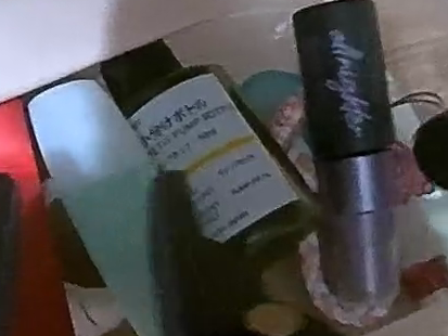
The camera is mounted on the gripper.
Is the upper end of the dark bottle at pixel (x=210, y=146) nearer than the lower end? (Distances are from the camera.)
nope
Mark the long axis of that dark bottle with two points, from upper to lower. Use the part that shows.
(x=124, y=45) and (x=295, y=246)
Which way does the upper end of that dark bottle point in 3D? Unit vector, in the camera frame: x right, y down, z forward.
(-0.62, -0.73, 0.27)
